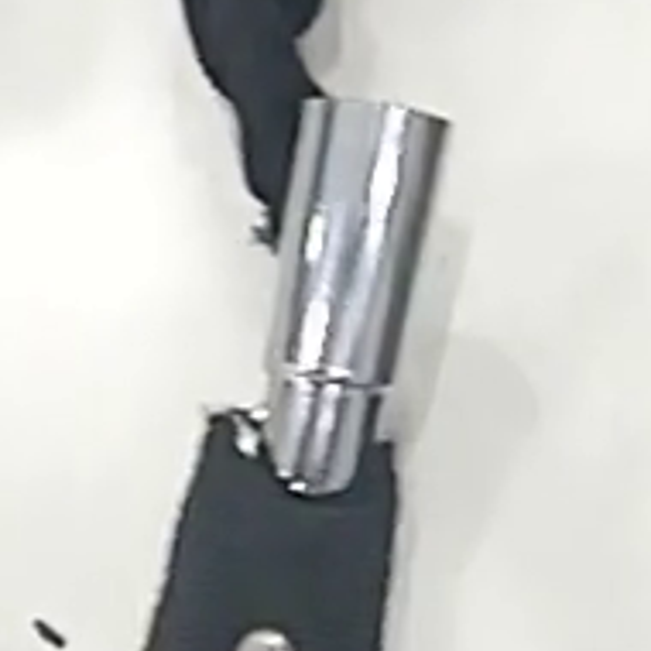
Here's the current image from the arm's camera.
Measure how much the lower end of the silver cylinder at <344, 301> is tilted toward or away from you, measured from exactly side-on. 4 degrees toward me
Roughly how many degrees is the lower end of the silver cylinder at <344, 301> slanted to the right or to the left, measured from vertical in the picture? 11 degrees to the left
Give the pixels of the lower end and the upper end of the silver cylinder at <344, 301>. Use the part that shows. <306, 496> and <382, 101>
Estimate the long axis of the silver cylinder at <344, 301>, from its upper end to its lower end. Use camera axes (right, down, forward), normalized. (-0.19, 0.98, -0.06)
